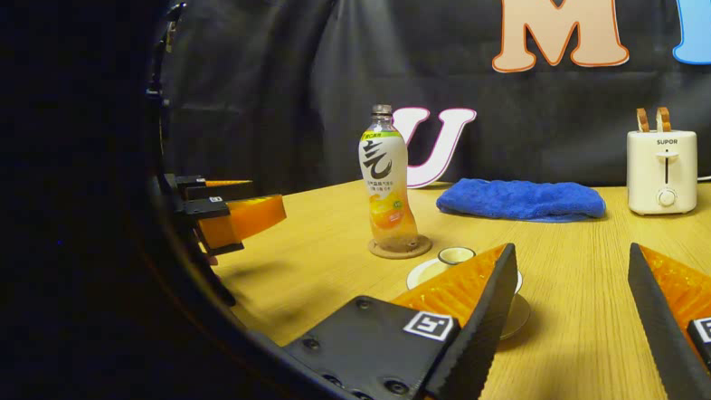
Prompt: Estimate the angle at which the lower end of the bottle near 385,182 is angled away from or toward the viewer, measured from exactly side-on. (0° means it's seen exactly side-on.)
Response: away from the viewer by 13°

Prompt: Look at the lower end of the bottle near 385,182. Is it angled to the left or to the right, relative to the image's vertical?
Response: to the right

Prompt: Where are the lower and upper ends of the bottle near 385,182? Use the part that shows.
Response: 402,258 and 380,105

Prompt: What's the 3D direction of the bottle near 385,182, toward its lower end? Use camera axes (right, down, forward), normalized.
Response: [0.14, 0.96, 0.25]

